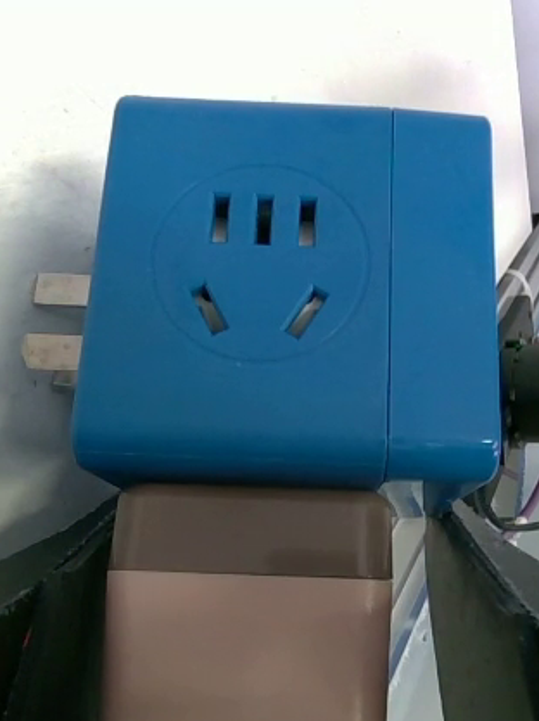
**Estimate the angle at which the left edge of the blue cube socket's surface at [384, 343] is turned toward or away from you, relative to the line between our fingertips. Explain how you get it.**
Normal (right, down, forward): (-0.03, -0.34, -0.94)
Line between the fingertips: (1.00, 0.01, -0.09)
Result: toward me by 3 degrees

